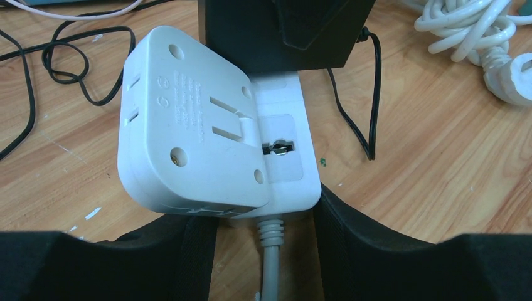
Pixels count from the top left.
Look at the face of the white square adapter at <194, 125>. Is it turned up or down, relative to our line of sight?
up
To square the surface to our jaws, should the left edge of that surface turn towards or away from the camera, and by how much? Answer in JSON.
{"turn": "away", "degrees": 49}
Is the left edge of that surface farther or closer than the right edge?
closer
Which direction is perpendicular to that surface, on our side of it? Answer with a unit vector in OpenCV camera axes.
(0.75, -0.39, -0.53)
